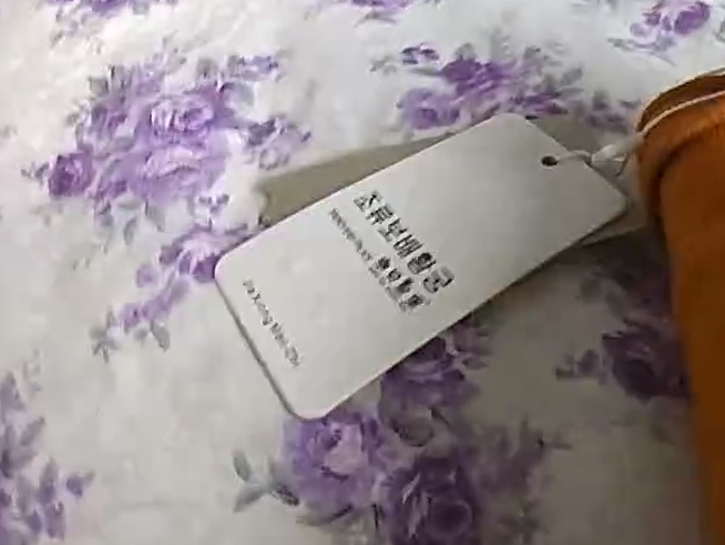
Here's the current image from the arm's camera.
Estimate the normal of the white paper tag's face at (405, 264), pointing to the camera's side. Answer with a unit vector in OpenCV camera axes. [-0.09, -0.64, -0.76]
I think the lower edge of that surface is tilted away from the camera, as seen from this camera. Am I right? No.
